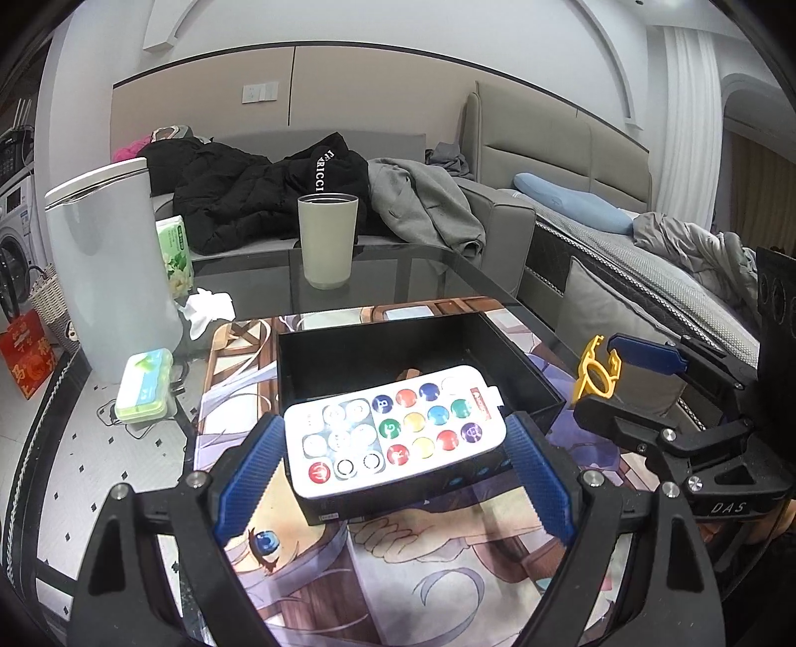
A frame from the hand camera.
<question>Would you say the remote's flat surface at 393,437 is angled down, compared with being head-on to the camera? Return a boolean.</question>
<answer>false</answer>
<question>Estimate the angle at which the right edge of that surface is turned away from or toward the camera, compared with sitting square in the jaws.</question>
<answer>0 degrees</answer>
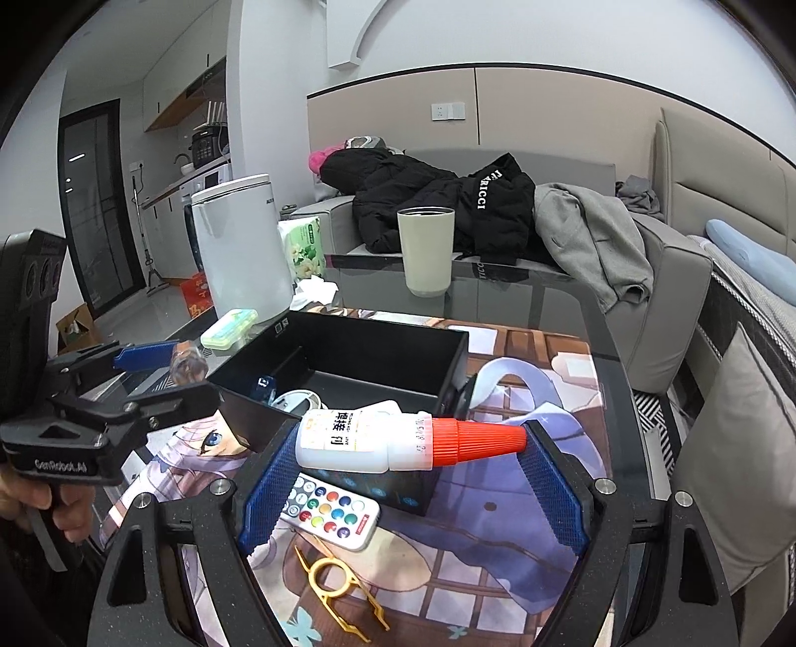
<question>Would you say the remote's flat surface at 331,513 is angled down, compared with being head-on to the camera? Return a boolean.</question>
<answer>false</answer>
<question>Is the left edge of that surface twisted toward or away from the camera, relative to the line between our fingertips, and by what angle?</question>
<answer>4 degrees away</answer>
